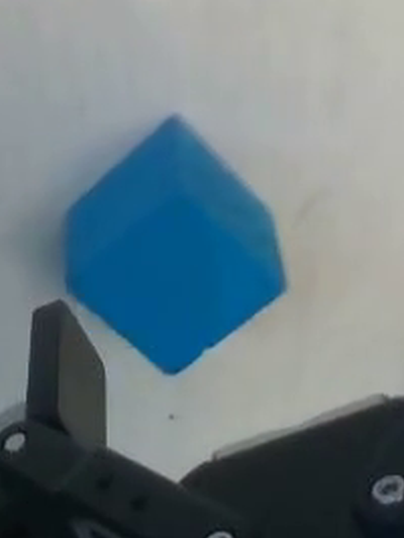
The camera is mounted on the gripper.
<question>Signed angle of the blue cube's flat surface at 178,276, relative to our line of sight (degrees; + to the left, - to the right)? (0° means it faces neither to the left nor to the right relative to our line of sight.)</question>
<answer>-1</answer>
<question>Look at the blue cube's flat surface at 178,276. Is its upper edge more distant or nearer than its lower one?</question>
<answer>nearer</answer>
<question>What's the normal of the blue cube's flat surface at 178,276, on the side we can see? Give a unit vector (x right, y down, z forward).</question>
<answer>x=0.03, y=0.49, z=-0.87</answer>
